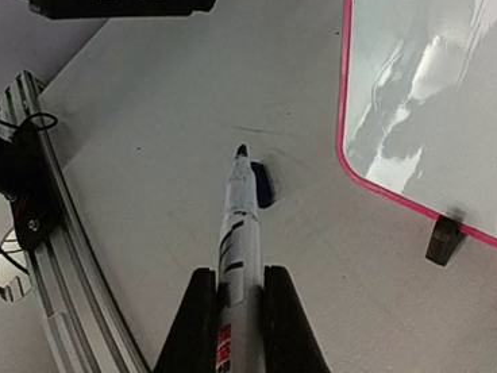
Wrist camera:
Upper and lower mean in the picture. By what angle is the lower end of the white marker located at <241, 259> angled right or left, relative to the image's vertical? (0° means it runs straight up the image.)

1° left

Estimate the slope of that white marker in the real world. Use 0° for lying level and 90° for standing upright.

28°

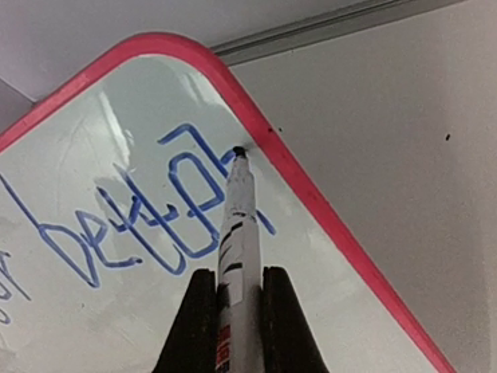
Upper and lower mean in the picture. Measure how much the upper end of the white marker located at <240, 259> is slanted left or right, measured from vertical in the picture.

0°

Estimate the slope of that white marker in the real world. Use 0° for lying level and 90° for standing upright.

30°

